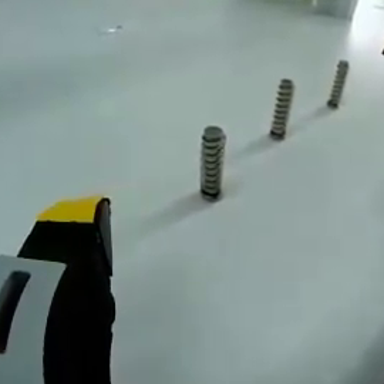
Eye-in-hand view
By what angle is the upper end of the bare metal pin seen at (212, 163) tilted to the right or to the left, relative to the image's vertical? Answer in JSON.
{"direction": "right", "degrees": 4}

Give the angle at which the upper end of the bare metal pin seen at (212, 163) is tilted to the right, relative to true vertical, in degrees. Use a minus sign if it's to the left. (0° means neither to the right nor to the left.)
2

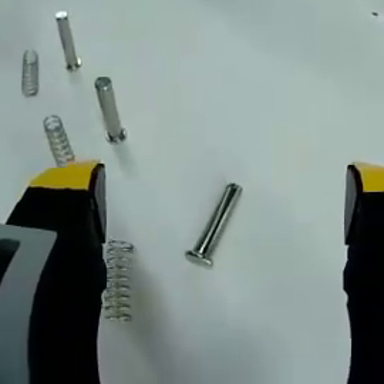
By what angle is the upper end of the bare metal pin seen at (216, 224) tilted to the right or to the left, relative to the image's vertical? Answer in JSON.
{"direction": "right", "degrees": 26}

